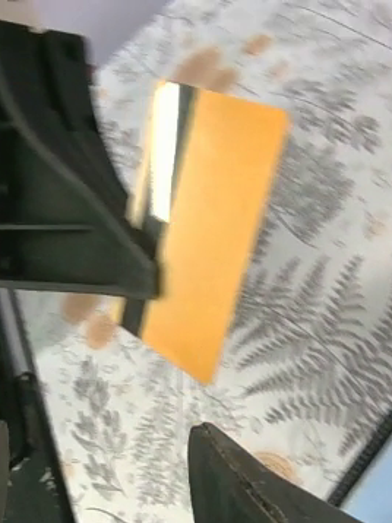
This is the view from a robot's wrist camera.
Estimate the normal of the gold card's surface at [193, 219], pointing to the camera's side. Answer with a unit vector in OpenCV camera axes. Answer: (-0.66, 0.06, -0.75)
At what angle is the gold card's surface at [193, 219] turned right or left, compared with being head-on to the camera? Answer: Left by 41°.
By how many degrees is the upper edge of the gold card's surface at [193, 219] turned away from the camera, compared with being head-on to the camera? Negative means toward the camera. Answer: -1
